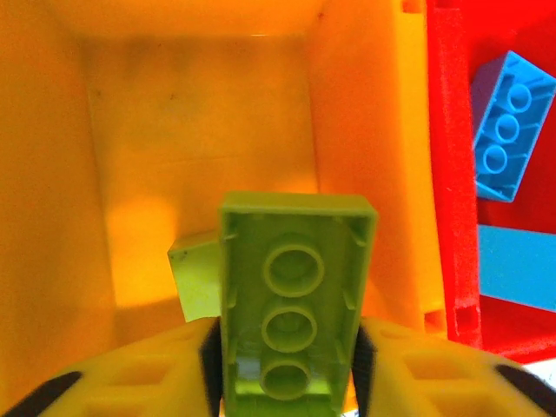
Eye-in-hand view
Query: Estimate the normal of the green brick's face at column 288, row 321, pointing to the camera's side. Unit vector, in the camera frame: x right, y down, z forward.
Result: [0.04, 0.34, -0.94]
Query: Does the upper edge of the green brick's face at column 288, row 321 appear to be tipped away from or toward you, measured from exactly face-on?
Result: toward me
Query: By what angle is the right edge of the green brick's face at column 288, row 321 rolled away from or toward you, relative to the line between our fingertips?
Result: away from me by 3 degrees
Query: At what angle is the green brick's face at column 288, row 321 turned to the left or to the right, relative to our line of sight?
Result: to the right by 5 degrees
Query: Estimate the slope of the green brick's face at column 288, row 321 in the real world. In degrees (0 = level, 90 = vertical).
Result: 19 degrees
